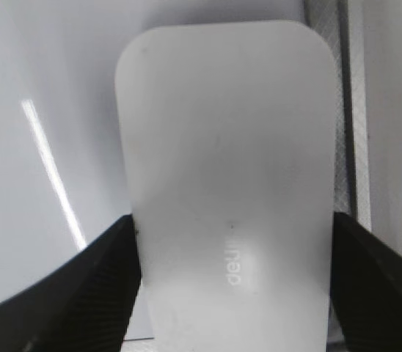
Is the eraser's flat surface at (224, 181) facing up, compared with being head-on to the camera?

No

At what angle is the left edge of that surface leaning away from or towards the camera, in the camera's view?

Away by 3 deg

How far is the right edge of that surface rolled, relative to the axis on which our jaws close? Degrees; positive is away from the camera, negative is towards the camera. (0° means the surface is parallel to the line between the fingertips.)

-3

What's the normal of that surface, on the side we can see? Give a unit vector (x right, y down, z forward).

[-0.11, 0.35, -0.93]

